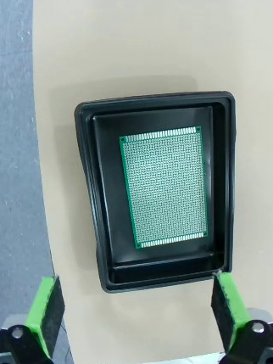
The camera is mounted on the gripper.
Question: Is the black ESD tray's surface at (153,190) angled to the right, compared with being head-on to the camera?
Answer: Yep.

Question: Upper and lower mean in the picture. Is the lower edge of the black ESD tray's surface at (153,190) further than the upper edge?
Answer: Yep.

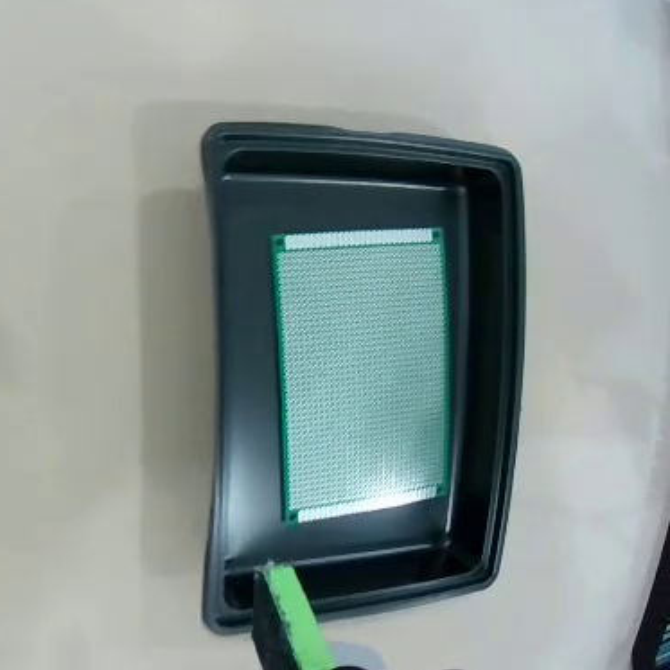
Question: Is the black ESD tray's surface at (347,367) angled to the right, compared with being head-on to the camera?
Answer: Yep.

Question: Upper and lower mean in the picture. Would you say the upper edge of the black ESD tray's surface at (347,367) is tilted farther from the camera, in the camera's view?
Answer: Nope.

